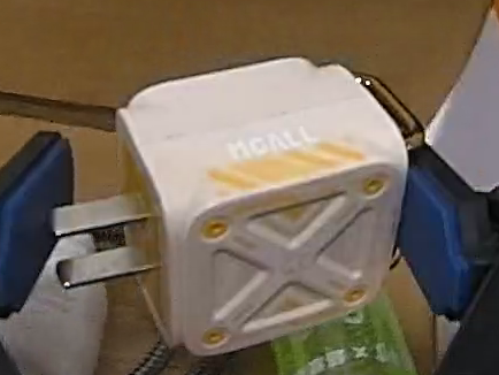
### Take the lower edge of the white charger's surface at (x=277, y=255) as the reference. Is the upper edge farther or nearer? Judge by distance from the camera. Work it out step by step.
Normal (right, down, forward): [0.35, 0.56, -0.75]
Result: nearer

